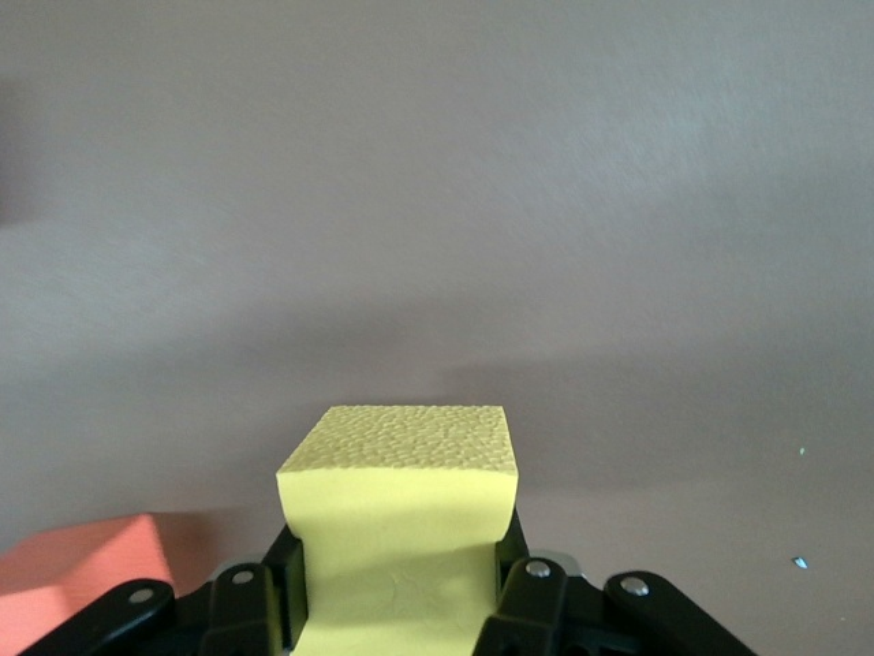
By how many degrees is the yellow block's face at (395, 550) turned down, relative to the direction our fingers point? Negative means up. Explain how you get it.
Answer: Normal (right, down, forward): x=-0.05, y=0.14, z=-0.99
Fingers: x=0.00, y=-0.11, z=0.99
Result: 2
